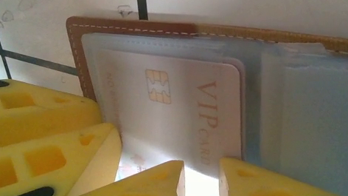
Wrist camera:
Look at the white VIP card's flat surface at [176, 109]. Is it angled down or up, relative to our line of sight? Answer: down
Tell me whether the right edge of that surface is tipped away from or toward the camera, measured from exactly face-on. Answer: toward
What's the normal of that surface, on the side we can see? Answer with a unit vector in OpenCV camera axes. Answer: [-0.54, 0.43, -0.73]
